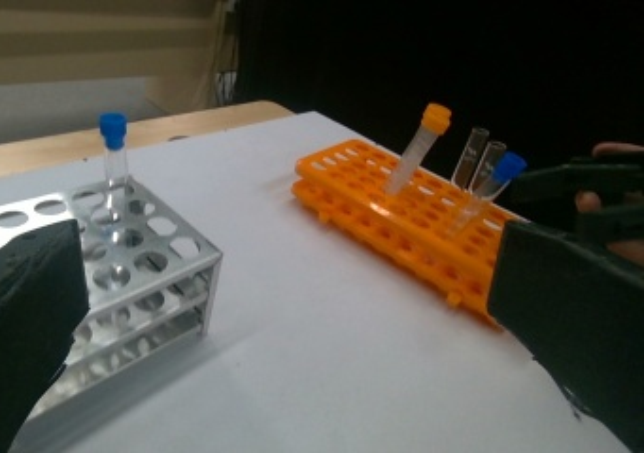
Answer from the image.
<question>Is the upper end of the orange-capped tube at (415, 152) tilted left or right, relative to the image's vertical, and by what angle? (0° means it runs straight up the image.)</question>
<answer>right by 33 degrees</answer>
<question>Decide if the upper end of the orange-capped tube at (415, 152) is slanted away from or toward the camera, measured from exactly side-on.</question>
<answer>toward the camera</answer>
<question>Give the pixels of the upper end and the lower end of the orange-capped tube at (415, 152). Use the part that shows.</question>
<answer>(444, 107) and (389, 194)</answer>
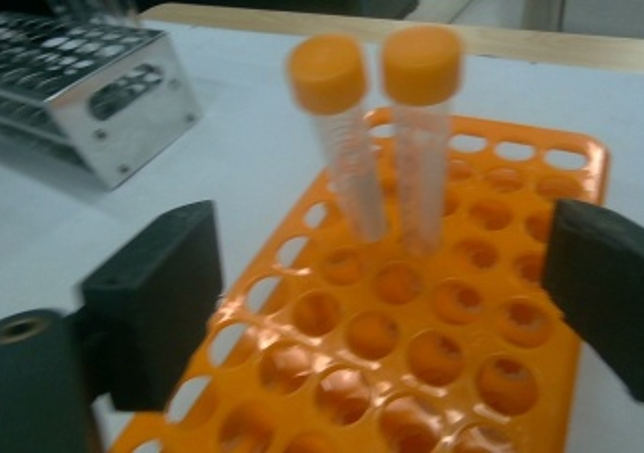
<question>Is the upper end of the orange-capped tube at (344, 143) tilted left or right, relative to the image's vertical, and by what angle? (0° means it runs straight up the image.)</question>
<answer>left by 15 degrees</answer>
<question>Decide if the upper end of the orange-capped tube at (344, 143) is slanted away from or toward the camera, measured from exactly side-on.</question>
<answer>toward the camera</answer>
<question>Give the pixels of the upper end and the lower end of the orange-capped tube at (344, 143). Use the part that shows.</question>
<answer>(315, 36) and (371, 241)</answer>
